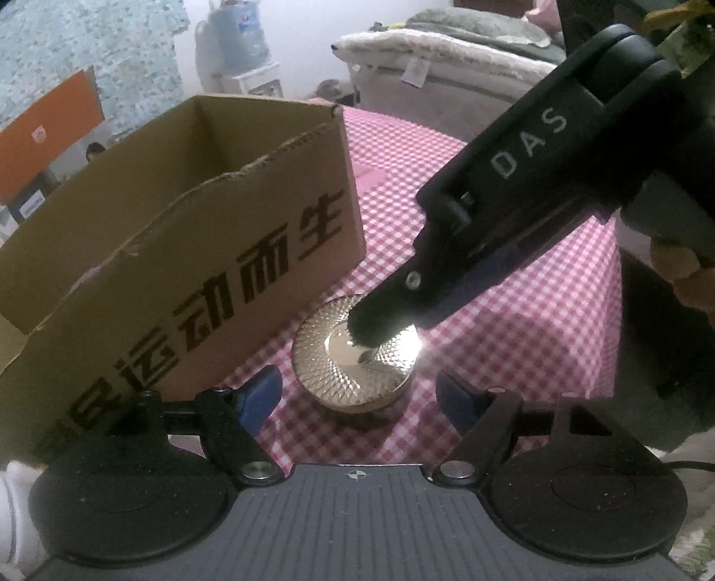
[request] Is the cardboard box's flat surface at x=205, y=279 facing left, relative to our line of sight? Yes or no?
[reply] no
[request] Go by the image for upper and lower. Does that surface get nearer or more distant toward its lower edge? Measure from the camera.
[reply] more distant
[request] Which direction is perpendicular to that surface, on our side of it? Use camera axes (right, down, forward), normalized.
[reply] [0.71, 0.49, -0.50]
